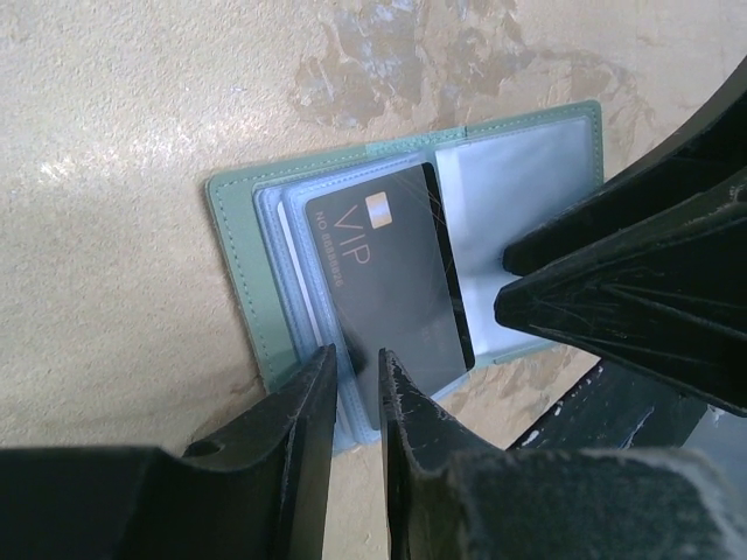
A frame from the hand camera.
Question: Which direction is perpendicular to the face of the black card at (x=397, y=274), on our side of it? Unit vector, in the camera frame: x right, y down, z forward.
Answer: (0.52, 0.09, -0.85)

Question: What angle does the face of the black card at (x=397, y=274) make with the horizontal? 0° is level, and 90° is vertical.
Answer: 3°

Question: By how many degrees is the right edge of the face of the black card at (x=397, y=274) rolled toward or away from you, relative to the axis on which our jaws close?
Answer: 32° away

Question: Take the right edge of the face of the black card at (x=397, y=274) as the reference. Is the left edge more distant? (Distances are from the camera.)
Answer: No

